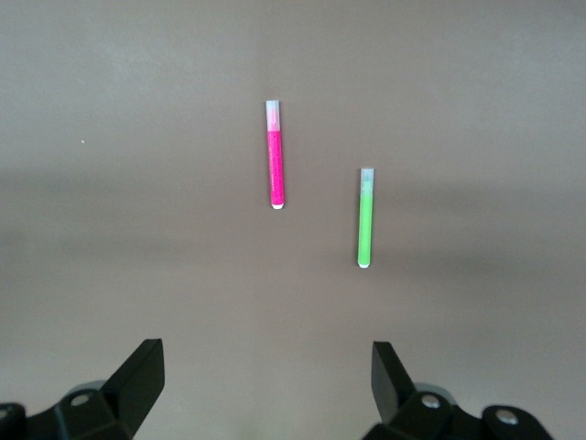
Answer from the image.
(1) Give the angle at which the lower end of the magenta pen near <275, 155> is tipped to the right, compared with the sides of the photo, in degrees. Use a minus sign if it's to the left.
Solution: 3
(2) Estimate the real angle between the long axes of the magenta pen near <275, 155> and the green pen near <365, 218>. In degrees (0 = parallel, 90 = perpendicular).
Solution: 3 deg
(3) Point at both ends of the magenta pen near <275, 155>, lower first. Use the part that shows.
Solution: <277, 208> and <272, 100>
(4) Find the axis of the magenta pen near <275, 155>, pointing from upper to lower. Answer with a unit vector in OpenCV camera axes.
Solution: [0.04, 0.97, 0.26]
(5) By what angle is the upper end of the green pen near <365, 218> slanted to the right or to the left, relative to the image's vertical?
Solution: 3 deg to the right
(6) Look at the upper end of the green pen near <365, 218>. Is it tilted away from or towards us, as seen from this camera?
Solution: towards us
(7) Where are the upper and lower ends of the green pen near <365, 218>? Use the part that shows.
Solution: <368, 168> and <363, 268>
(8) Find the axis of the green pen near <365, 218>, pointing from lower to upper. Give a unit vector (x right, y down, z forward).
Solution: [-0.02, -0.95, -0.30]
